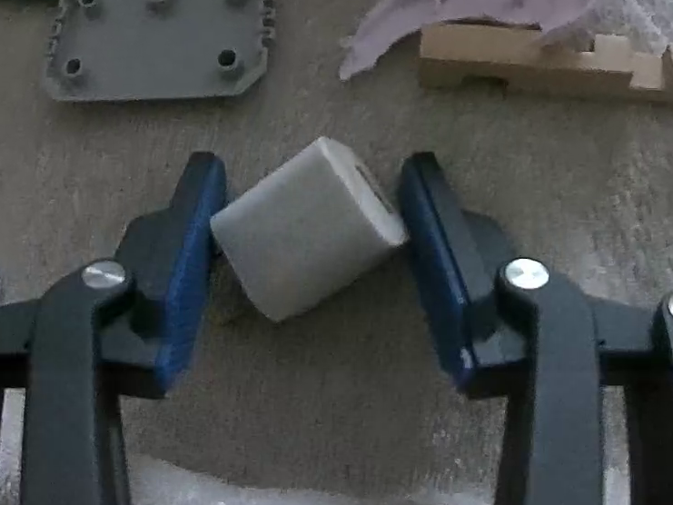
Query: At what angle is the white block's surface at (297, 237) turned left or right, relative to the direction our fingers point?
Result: Left by 18°
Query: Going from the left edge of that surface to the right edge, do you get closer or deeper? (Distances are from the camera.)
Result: Closer
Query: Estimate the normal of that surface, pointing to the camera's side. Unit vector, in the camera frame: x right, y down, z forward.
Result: x=-0.23, y=0.20, z=-0.95
